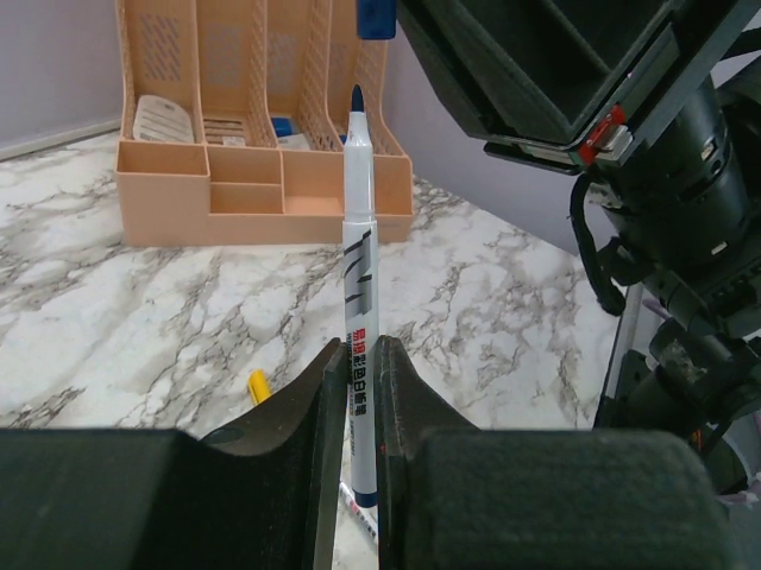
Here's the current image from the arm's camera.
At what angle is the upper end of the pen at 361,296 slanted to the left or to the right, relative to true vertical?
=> left by 19 deg
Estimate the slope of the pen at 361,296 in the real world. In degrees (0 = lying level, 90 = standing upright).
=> 54 deg
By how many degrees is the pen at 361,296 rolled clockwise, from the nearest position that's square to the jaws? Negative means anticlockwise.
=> 0
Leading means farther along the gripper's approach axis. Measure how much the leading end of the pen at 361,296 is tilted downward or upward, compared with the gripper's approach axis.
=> up by 49 deg
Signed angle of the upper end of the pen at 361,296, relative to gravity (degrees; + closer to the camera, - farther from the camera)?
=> -32
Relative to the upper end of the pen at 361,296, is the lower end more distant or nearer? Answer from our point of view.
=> more distant
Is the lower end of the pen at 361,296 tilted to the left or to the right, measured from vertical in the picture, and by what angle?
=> 0 deg
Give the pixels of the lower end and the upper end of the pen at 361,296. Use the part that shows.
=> 363,507 and 360,86
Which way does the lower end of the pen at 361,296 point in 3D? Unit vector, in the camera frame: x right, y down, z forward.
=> (0.00, 0.99, 0.14)
